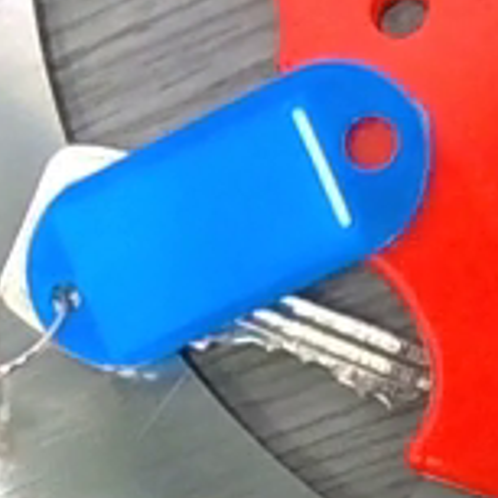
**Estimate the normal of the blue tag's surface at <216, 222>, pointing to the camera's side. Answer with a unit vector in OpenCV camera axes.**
x=-0.14, y=-0.07, z=-0.99

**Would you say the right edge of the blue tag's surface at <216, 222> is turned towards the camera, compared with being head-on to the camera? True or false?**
True

